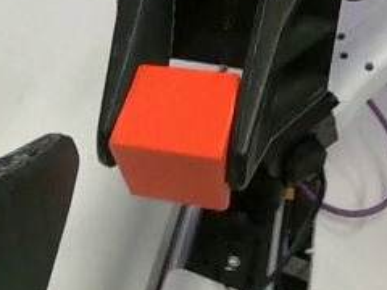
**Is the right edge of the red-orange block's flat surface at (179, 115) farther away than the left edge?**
no

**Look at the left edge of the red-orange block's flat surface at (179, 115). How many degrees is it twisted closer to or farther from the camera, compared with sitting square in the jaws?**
1 deg farther

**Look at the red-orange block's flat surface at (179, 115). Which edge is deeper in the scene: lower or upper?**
upper

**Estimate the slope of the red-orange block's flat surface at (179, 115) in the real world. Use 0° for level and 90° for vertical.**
30 deg

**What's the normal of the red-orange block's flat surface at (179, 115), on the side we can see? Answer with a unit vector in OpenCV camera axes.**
(-0.11, -0.53, -0.84)

